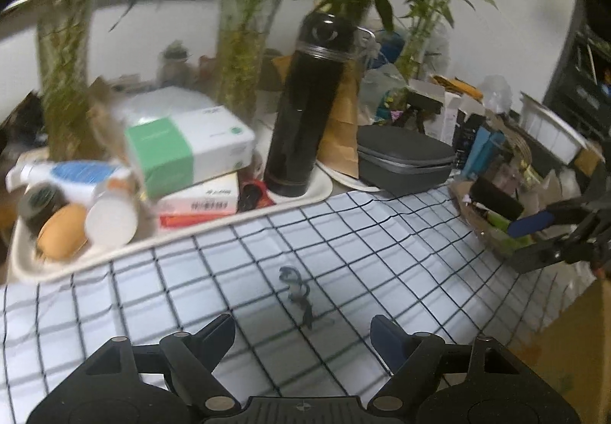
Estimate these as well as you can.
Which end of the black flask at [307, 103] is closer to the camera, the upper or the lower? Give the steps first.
Ends: lower [284, 195]; upper [331, 14]
Axis, upper to lower (right, down, forward): [-0.23, 0.77, 0.59]
Result: upper
